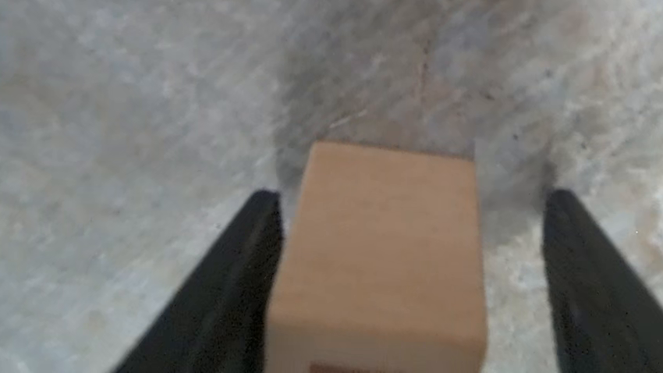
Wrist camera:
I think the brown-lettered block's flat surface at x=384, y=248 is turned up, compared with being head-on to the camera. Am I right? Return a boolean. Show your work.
Normal (right, down, forward): x=0.02, y=-0.63, z=-0.78
Result: True

